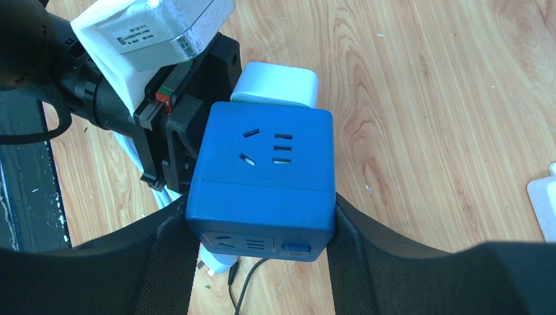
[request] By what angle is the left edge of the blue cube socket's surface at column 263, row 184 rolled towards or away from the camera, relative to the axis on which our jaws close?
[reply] towards the camera by 2°
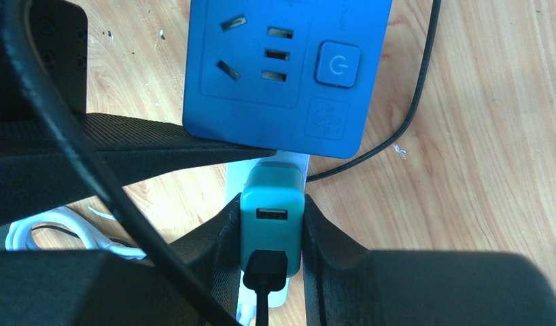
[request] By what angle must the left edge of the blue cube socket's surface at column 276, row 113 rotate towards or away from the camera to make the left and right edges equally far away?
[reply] 0°
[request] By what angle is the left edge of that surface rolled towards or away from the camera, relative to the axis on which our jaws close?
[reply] towards the camera by 2°
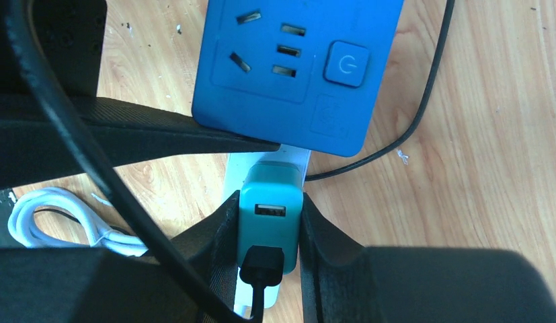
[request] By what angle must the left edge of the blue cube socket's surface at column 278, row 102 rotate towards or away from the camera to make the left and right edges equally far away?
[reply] turn it towards the camera by 6°
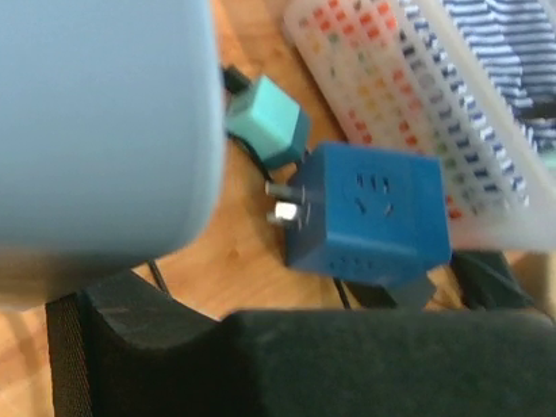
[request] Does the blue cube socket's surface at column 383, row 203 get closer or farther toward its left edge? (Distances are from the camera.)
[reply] closer
